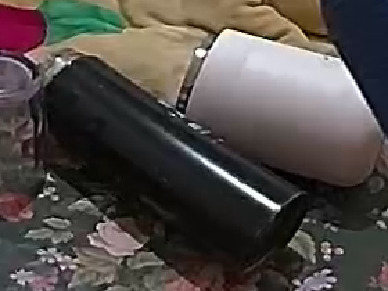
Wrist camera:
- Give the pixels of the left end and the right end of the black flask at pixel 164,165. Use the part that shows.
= 42,80 and 288,245
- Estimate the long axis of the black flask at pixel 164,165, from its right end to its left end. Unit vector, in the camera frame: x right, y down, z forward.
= (-0.74, -0.50, 0.45)
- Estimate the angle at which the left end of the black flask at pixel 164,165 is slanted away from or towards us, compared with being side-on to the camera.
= away by 29 degrees
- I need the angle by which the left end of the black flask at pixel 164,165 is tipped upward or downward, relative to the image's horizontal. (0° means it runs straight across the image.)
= up by 34 degrees
